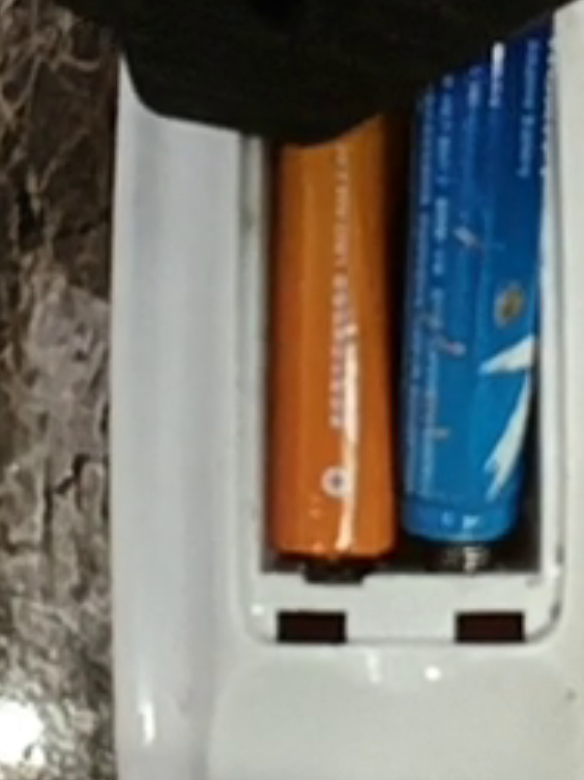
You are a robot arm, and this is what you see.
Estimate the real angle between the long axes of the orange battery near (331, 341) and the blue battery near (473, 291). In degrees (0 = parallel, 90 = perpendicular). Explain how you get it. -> Ends: lower (328, 561); upper (335, 121)
Axis, upper to lower (right, down, forward): [-0.02, 1.00, -0.04]
Other ends: upper (490, 19); lower (452, 562)
Other axis, lower to upper: [0.07, -1.00, -0.06]
Result: 6°
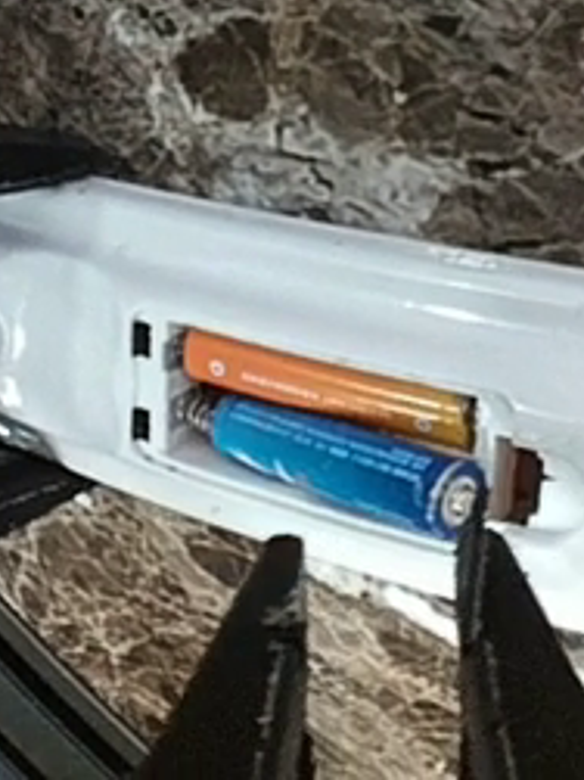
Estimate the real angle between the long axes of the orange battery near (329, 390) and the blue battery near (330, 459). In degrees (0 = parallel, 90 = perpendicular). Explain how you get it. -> Ends: right (478, 426); left (180, 350)
Axis, left to right (right, down, forward): [0.89, 0.24, -0.40]
Other ends: right (479, 507); left (184, 406)
Other axis, left to right: [0.83, 0.27, -0.48]
Result: 6°
